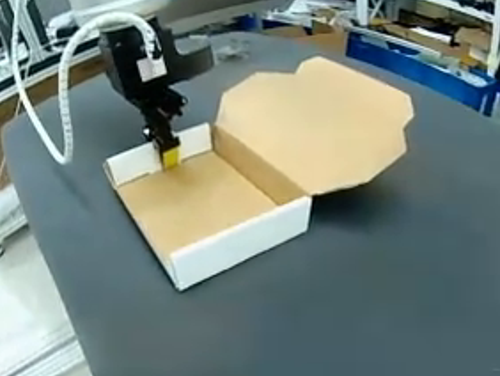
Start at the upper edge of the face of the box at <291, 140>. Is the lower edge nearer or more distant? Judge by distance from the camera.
Nearer.
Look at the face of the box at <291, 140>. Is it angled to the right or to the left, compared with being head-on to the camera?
Left.
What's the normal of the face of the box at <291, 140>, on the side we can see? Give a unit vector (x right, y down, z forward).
(-0.33, -0.63, -0.70)
